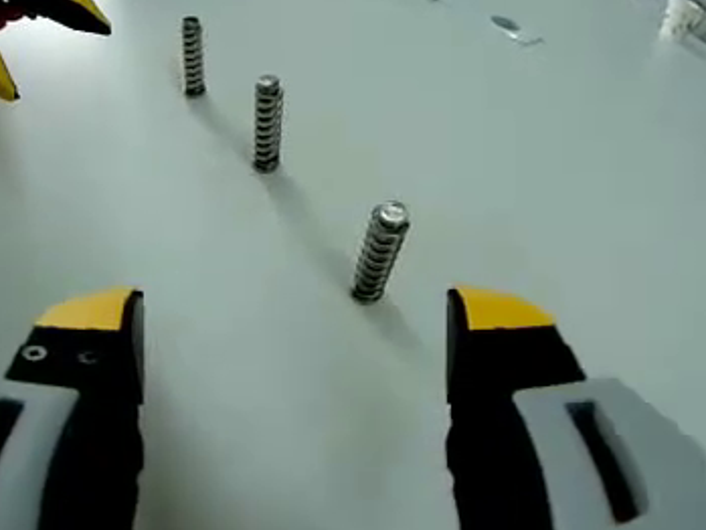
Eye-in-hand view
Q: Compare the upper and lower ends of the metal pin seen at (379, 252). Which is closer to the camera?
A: Upper.
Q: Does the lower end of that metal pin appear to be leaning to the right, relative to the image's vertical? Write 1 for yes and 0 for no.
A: 0
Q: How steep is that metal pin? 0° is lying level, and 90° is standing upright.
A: 87 degrees.
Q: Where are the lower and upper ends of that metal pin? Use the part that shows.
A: (361, 302) and (395, 201)
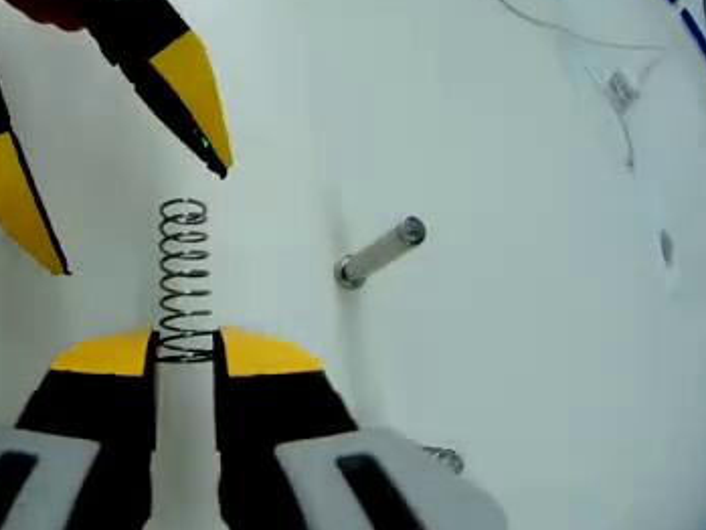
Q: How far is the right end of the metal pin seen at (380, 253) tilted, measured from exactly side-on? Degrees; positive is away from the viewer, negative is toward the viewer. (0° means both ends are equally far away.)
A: -57
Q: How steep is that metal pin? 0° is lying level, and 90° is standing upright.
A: 90 degrees.
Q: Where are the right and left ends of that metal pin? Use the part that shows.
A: (423, 223) and (337, 281)
